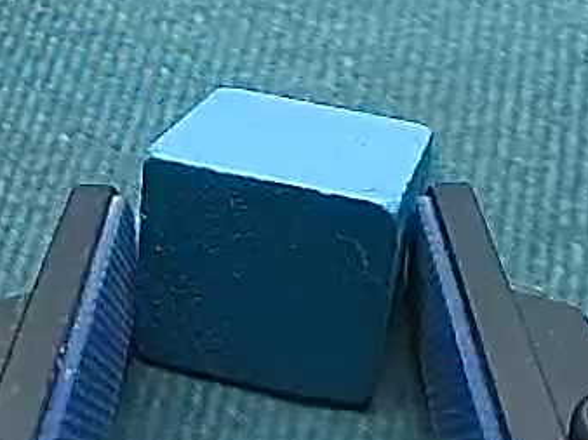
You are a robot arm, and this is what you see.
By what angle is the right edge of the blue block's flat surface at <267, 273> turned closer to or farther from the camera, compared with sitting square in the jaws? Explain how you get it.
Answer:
Normal (right, down, forward): [-0.24, 0.39, -0.89]
Line between the fingertips: [1.00, 0.00, 0.01]
Result: 14° closer.
